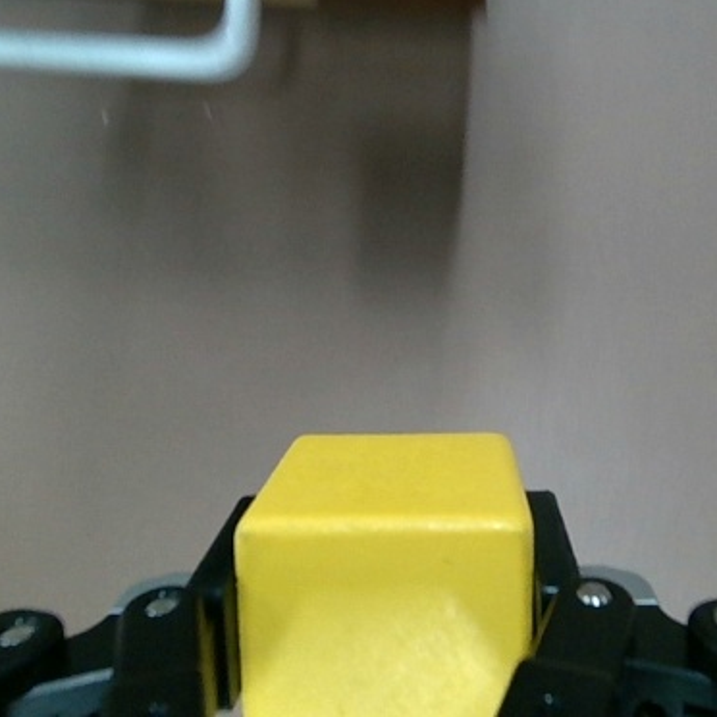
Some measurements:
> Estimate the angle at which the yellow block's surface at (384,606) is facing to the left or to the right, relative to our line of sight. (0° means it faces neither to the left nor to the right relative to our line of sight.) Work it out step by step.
Normal (right, down, forward): (-0.15, 0.14, -0.98)
Result: To the left by 7 deg
